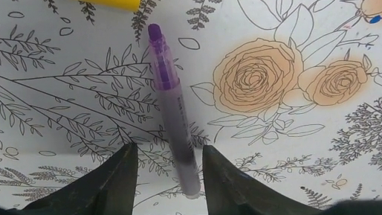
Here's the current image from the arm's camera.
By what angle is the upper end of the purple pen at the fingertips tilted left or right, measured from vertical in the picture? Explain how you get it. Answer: Ends: upper (153, 23); lower (194, 198)
Result: 13° left.
